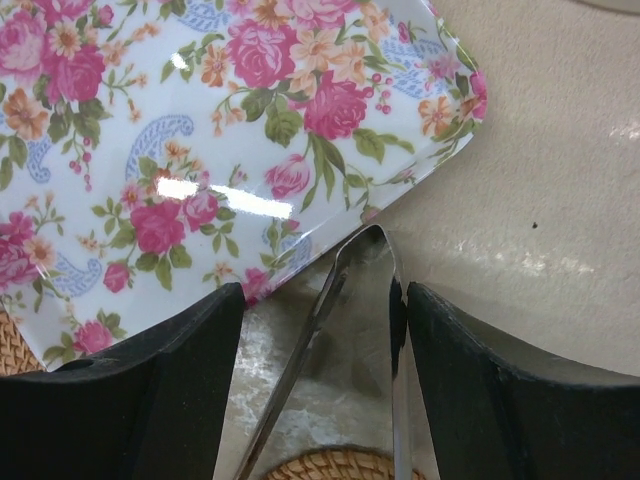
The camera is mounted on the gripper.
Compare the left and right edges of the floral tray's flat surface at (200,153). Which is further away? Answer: Left
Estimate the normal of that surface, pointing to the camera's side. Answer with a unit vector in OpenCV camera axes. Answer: x=-0.18, y=0.01, z=-0.98
